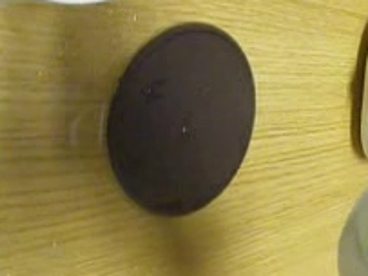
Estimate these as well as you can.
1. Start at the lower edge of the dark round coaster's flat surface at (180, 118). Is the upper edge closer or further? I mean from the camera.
Closer.
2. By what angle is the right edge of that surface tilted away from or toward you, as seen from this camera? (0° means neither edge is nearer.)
Away from me by 41°.
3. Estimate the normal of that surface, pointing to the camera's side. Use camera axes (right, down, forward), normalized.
x=0.65, y=0.17, z=-0.74
